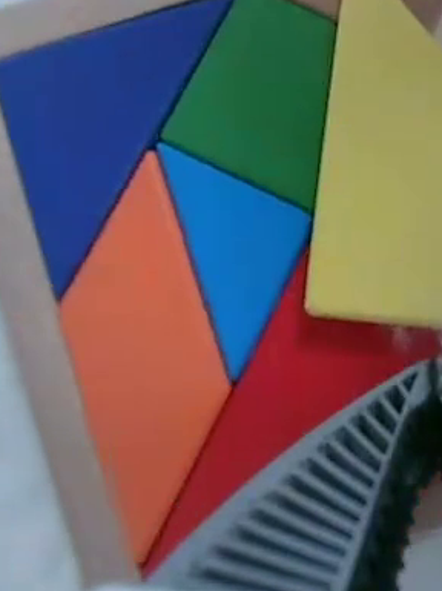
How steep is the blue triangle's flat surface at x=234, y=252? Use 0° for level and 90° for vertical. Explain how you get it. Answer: Normal (right, down, forward): [-0.25, 0.07, -0.96]
Up: [-0.23, 0.02, -0.97]
Result: 3°
